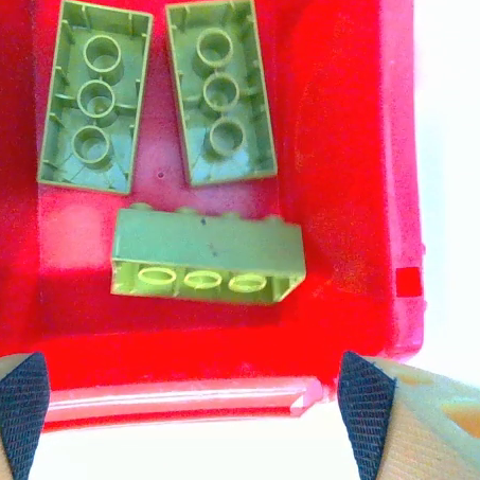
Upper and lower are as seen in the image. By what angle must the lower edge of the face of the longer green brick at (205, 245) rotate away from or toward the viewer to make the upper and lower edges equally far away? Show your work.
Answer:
Normal (right, down, forward): [0.22, -0.40, -0.89]
Result: Turn it 23° away from the viewer.
